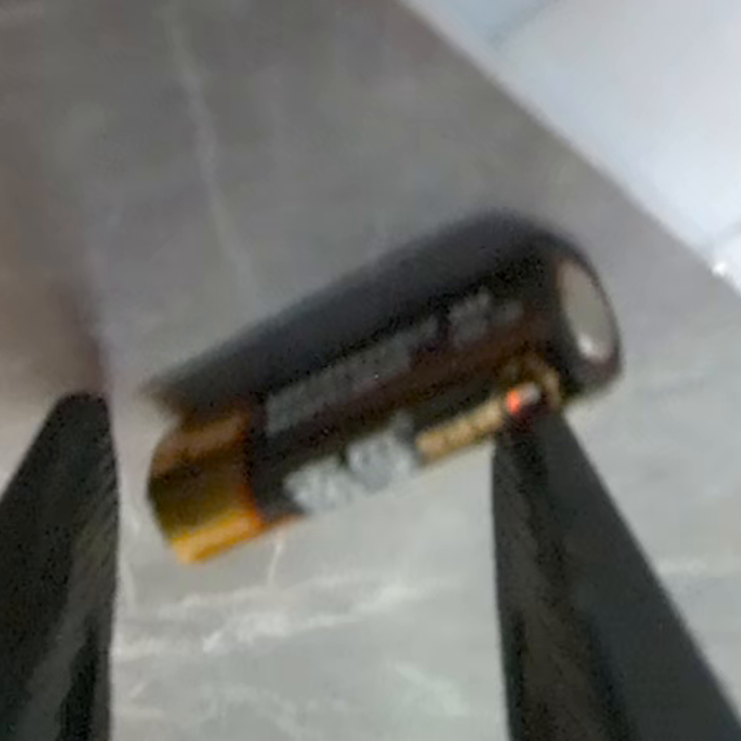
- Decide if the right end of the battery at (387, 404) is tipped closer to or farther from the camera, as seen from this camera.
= closer
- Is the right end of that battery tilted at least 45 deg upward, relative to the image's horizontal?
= no
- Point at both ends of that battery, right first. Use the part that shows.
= (604, 290) and (157, 525)
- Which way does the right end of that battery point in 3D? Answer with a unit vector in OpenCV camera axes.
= [0.78, -0.36, -0.51]
